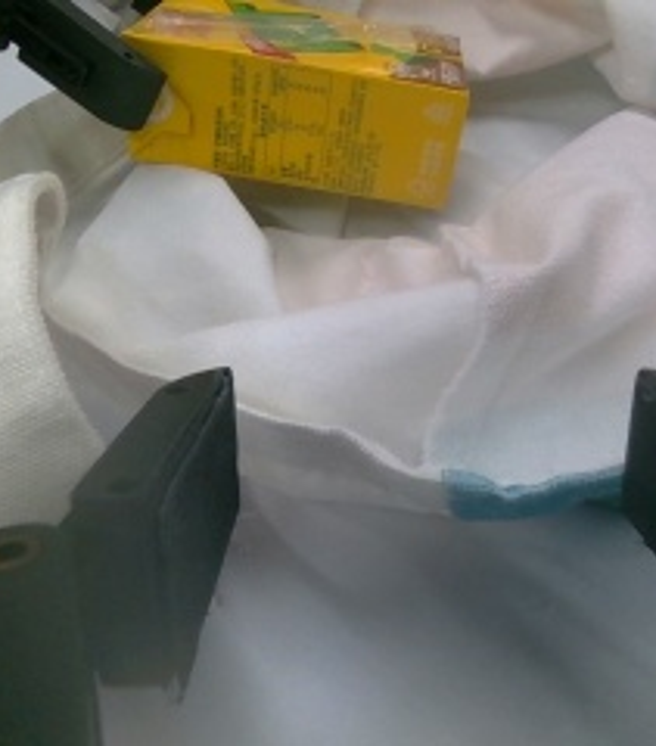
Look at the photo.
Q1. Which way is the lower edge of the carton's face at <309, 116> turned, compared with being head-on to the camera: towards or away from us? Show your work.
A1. Normal (right, down, forward): [-0.07, 0.54, -0.84]
Result: Away from us

